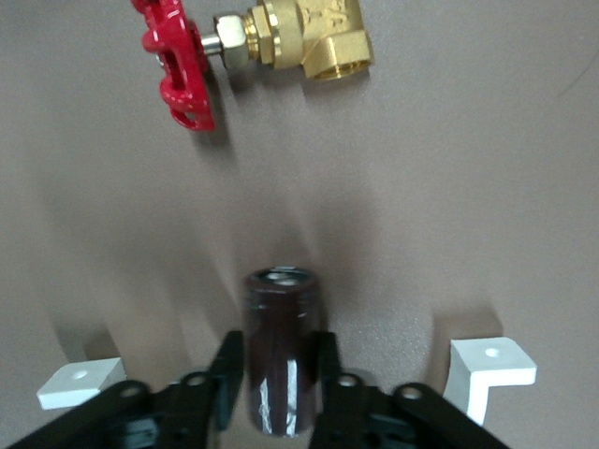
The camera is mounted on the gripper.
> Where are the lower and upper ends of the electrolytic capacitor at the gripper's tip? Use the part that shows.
column 281, row 436 and column 284, row 267
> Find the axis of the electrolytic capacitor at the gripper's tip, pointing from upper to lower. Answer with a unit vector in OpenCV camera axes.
[-0.02, 1.00, 0.10]
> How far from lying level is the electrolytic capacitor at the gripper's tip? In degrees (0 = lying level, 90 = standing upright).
6°
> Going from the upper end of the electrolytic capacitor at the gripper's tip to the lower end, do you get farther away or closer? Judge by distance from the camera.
farther away
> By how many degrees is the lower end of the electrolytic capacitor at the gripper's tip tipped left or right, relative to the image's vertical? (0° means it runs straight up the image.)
1° left
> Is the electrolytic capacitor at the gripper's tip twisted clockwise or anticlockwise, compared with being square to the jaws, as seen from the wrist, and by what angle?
2° clockwise
